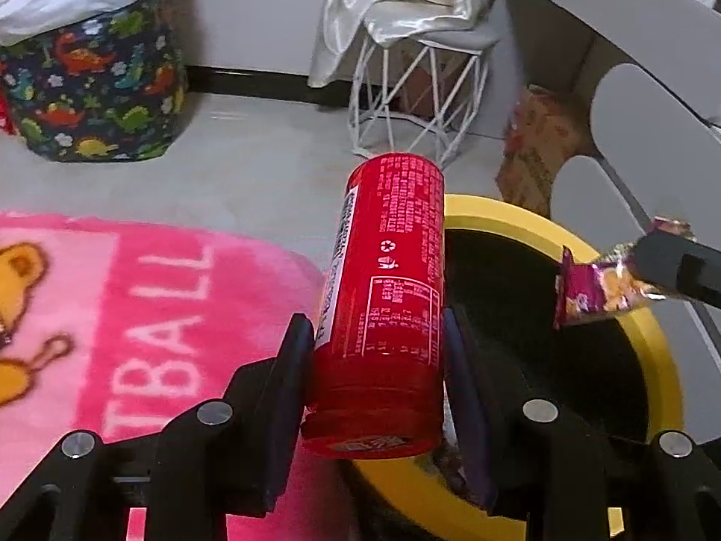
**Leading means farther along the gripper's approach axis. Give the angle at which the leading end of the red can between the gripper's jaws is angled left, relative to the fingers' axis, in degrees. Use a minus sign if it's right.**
-7

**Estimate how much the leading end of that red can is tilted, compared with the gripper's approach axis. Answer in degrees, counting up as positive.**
33

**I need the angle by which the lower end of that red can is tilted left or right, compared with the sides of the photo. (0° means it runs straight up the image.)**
Left by 6°.

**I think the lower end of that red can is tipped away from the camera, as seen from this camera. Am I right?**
No.

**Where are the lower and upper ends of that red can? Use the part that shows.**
[366, 462] and [397, 152]

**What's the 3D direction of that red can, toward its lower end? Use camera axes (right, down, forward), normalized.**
(-0.11, 0.82, -0.57)

